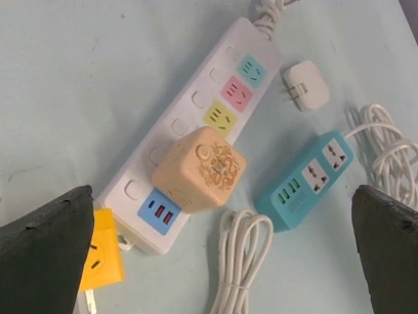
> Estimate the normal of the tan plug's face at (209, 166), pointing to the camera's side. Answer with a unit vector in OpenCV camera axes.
x=0.52, y=-0.23, z=-0.82
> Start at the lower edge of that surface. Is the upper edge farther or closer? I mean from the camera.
Farther
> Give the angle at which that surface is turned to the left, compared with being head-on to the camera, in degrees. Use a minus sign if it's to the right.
-32
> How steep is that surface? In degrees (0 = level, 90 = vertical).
2°
